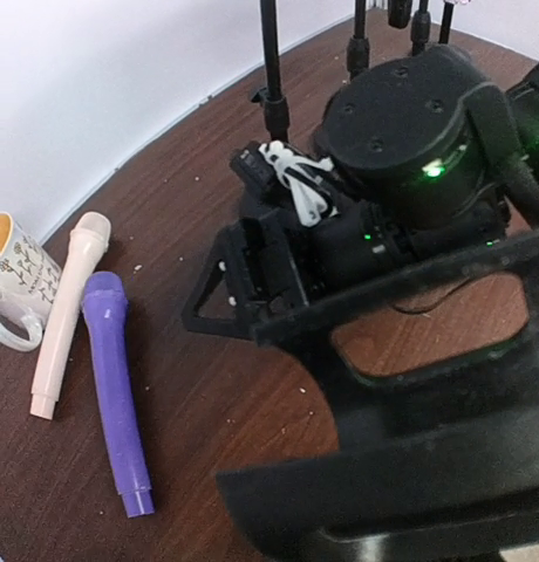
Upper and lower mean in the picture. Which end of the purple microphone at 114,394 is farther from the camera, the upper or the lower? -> the upper end
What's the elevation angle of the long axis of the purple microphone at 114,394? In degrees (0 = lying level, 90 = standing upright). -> 6 deg
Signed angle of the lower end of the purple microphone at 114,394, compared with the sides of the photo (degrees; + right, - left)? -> 9
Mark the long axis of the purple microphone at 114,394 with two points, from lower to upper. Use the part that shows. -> 142,515 and 103,272
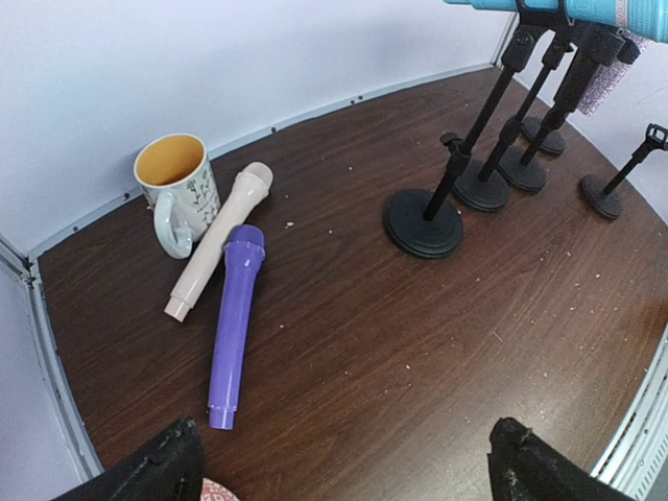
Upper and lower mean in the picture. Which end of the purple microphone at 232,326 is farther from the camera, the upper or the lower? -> the upper end
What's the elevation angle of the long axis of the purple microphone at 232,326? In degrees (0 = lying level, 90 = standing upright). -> 4 deg
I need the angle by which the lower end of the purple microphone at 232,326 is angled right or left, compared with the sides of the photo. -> left by 8 deg
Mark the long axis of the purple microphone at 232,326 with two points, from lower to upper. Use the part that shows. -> 221,429 and 249,225
